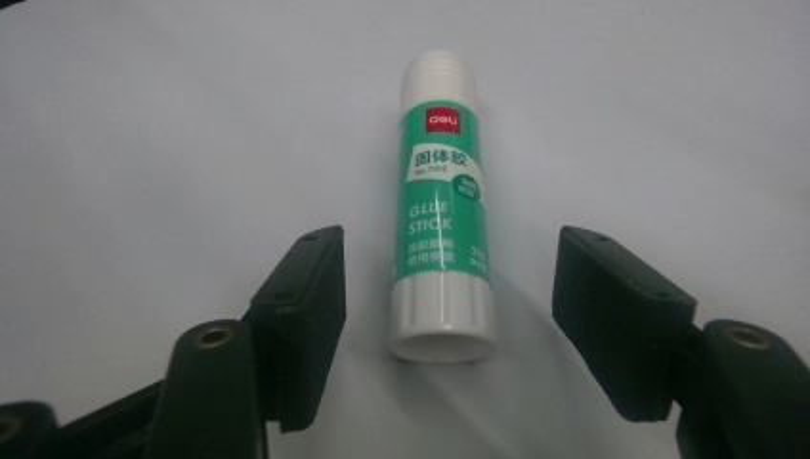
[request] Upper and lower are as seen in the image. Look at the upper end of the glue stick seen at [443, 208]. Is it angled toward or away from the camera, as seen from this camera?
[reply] Away
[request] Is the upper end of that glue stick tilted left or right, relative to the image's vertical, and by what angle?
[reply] 1 degree left
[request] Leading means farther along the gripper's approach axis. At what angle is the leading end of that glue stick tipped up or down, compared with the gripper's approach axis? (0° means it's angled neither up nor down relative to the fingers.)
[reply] 40 degrees up
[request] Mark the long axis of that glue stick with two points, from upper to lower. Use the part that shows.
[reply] [441, 50] and [444, 362]
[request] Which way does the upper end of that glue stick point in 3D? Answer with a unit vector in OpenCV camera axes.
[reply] [0.04, -0.84, 0.54]
